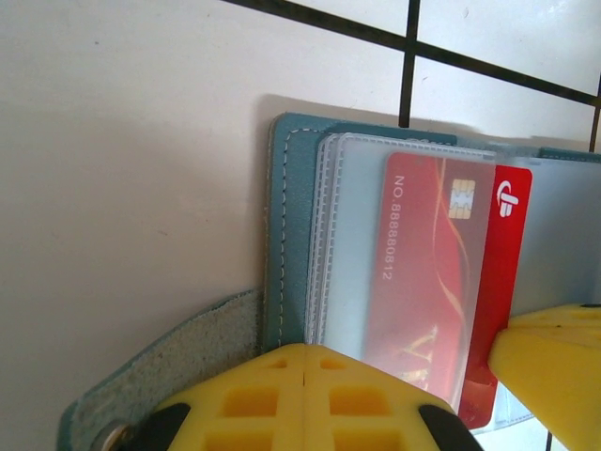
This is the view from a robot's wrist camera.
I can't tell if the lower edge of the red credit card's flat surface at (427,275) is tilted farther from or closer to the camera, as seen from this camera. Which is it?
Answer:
Farther from the camera.
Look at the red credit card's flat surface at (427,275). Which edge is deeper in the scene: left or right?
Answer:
The right edge.
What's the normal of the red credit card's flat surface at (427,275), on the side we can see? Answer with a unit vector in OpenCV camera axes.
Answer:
x=0.38, y=0.12, z=-0.92
